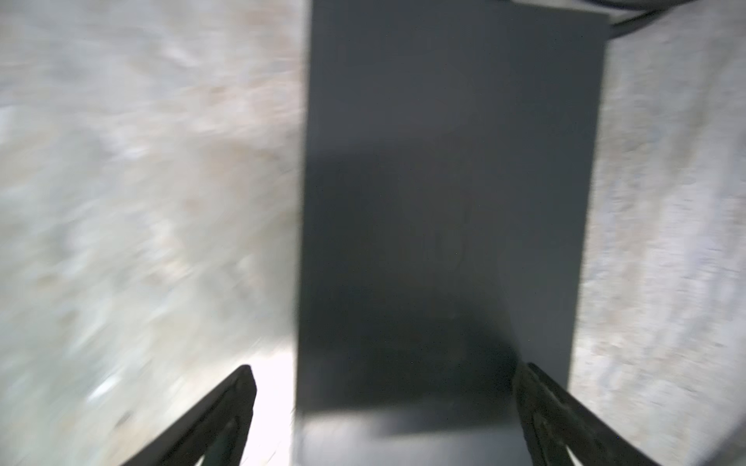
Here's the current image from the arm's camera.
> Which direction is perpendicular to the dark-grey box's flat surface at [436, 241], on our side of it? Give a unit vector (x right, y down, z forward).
x=-0.01, y=0.07, z=-1.00
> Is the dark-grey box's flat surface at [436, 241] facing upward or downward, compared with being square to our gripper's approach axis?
up
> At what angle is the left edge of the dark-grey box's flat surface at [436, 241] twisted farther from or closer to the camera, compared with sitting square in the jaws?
closer by 1°
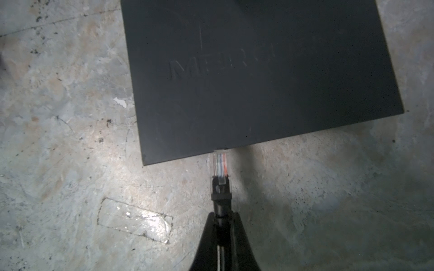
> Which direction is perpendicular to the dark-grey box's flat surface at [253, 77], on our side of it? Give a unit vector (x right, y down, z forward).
x=-0.05, y=-0.06, z=-1.00
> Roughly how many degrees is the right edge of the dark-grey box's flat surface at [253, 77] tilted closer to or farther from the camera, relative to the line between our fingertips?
closer by 1°
